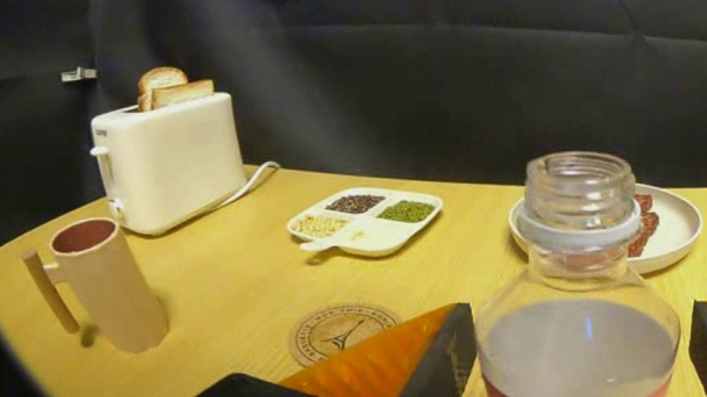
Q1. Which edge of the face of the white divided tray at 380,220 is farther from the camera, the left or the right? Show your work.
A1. Normal (right, down, forward): (-0.15, -0.91, -0.39)
Result: the left edge

